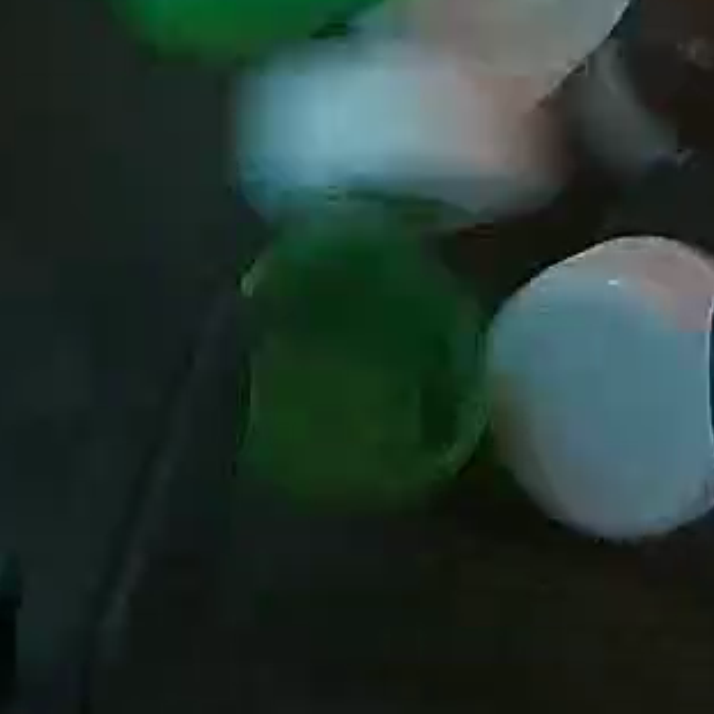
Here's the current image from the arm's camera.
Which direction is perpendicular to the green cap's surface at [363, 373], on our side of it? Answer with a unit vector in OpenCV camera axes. x=0.14, y=0.07, z=-0.99
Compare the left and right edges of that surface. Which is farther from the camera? right
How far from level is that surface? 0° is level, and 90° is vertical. 26 degrees
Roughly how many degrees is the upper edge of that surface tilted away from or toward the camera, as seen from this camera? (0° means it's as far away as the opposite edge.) toward by 4 degrees
